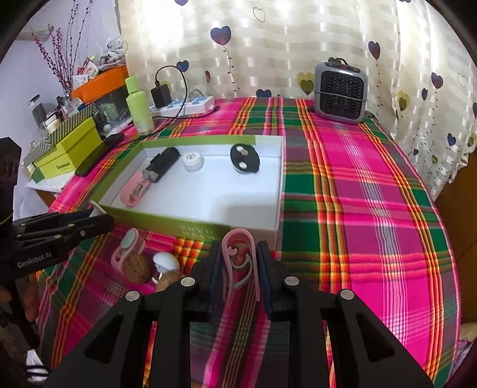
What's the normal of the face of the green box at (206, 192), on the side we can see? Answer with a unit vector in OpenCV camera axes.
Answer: (-0.11, -0.68, -0.73)
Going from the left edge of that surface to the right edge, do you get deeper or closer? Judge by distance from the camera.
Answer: closer
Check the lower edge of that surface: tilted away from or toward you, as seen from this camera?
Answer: toward me
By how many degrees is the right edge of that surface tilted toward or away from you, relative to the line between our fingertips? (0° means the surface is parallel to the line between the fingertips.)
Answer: 7 deg toward me
